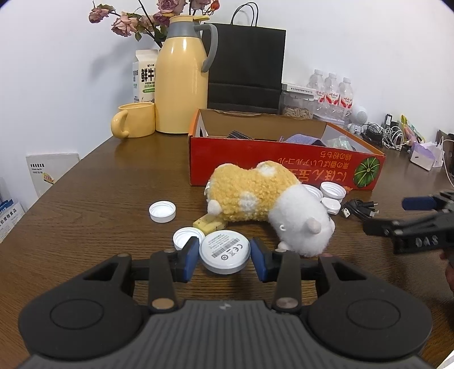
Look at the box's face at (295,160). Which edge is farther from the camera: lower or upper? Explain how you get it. Normal (right, down, forward): (0.08, 0.54, -0.84)
Result: The lower edge
